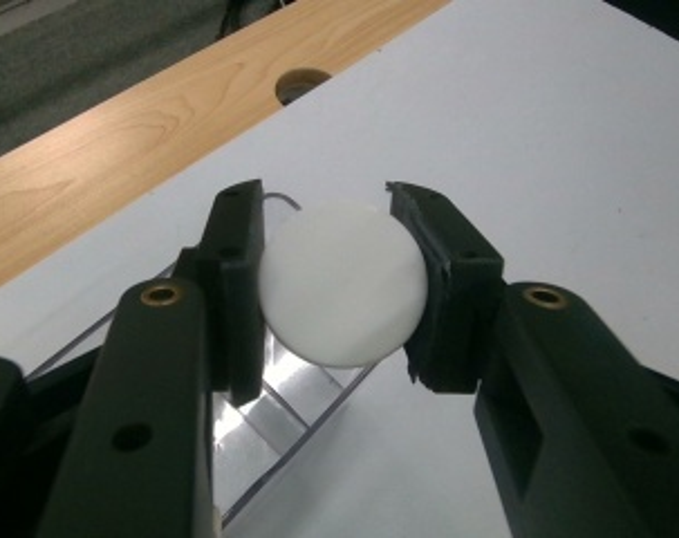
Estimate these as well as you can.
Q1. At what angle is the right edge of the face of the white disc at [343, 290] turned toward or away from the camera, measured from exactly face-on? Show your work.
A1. Normal (right, down, forward): (0.08, -0.22, -0.97)
Result: Away by 5 deg

